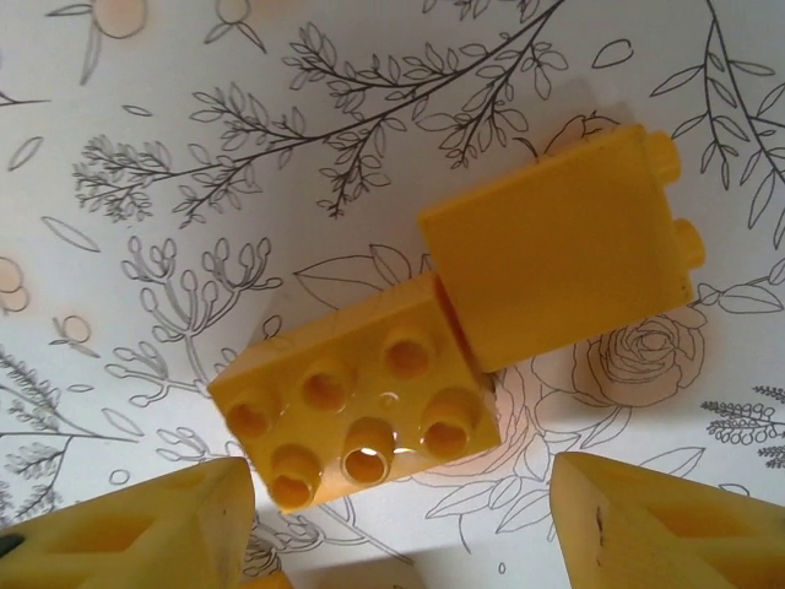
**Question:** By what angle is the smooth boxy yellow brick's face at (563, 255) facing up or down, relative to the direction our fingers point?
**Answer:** 7° up

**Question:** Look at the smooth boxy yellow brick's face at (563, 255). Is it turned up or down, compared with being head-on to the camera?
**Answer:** down

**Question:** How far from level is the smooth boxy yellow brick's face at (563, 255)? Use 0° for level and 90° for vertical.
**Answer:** 1°

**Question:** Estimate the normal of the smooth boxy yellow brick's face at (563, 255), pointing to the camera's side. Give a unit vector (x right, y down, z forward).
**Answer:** x=-0.12, y=0.32, z=-0.94

